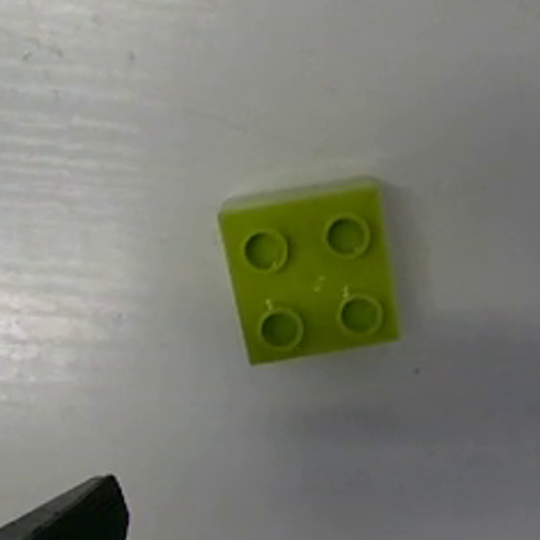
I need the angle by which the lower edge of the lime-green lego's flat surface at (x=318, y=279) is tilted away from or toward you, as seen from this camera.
12 degrees away
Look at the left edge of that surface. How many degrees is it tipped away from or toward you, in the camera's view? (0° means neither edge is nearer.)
4 degrees toward
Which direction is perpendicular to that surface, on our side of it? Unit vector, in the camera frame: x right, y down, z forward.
(0.02, 0.20, -0.98)
